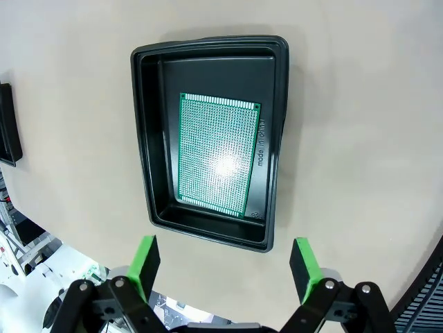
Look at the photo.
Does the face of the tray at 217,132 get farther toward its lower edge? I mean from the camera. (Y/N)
Y
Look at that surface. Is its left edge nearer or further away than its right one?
Further away
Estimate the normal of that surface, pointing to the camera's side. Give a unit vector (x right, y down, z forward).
[-0.35, 0.36, -0.86]
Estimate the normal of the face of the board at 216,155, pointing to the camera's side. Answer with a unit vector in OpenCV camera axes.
[-0.35, 0.37, -0.86]
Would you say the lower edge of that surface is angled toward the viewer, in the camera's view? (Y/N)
N
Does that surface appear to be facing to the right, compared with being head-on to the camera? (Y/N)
N
